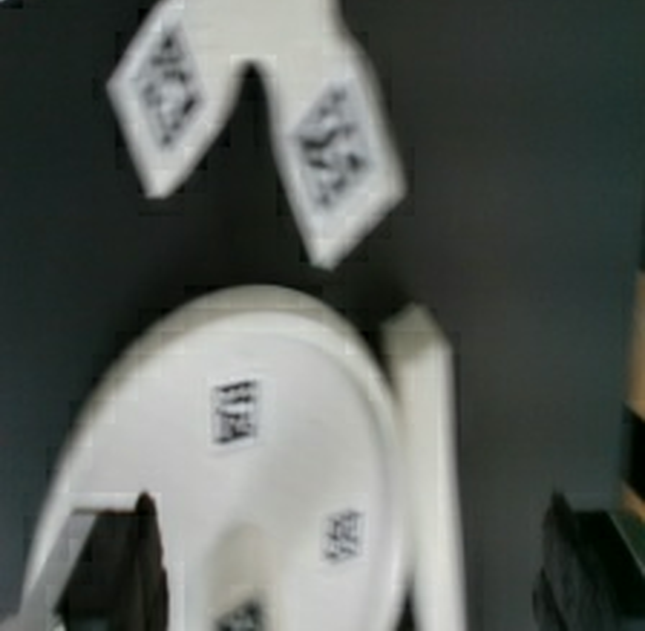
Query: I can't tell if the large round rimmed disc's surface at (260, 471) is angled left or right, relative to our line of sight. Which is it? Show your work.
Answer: Normal (right, down, forward): x=0.29, y=0.44, z=-0.85
Result: Right
